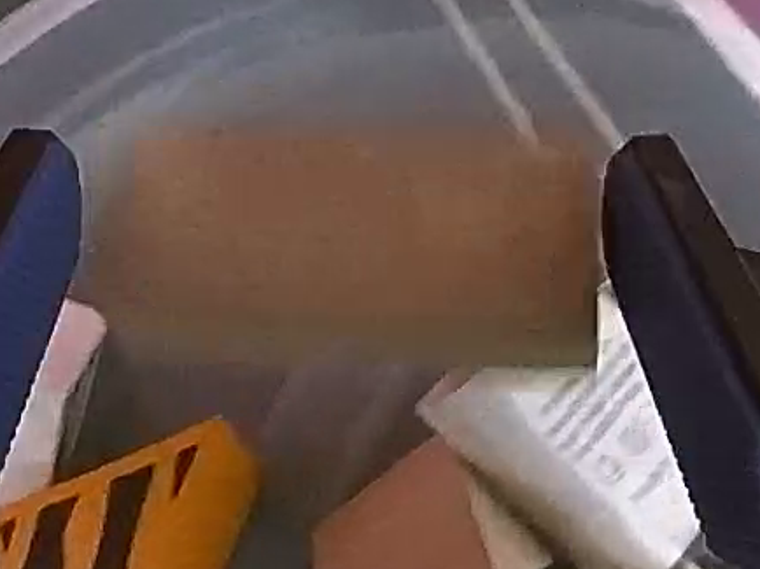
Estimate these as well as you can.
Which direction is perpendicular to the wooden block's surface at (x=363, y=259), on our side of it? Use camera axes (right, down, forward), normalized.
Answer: x=-0.08, y=-0.10, z=-0.99
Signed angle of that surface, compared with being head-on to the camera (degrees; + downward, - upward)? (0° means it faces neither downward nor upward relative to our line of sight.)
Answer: -7
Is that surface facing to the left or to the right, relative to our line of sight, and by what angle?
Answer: 6° left
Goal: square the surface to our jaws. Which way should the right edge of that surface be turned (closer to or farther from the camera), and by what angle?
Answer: turn it 7° farther from the camera
